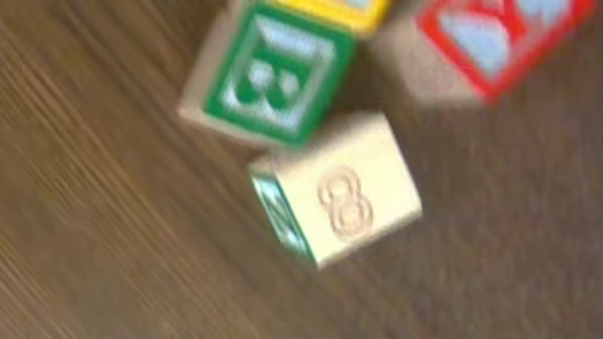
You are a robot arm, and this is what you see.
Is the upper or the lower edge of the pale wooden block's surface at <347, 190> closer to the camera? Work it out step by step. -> Normal (right, down, forward): [0.35, 0.09, -0.93]
Result: upper
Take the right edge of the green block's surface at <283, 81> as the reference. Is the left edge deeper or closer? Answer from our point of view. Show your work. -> Normal (right, down, forward): [0.33, 0.10, -0.94]
Result: closer
